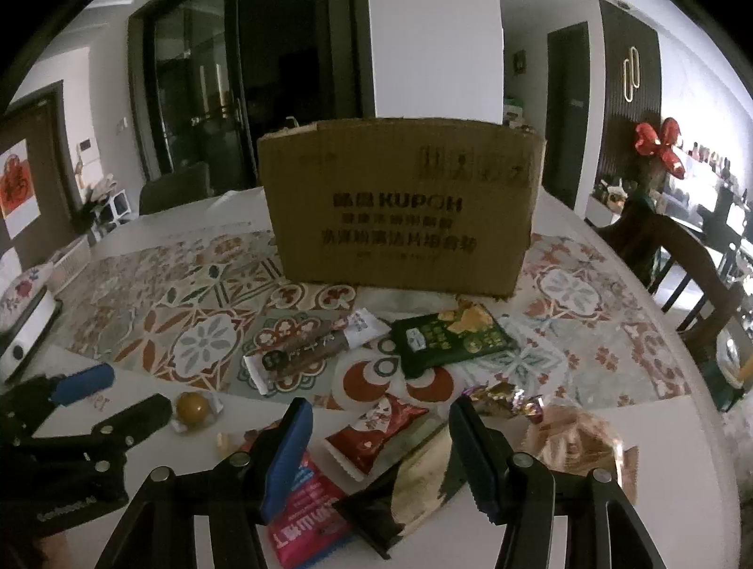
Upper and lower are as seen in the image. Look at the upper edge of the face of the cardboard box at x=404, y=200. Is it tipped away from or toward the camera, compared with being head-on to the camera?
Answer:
Toward
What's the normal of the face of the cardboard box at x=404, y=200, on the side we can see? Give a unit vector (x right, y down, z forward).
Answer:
(-0.20, 0.59, -0.78)
